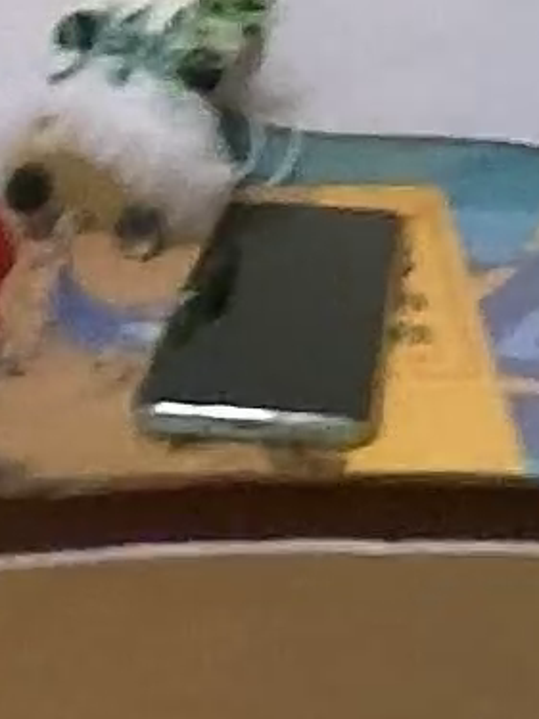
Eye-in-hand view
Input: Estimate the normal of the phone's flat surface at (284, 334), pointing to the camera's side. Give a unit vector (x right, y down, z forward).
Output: x=0.11, y=-0.88, z=-0.46
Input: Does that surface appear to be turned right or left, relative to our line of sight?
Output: right
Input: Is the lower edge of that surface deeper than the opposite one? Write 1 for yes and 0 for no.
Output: 0
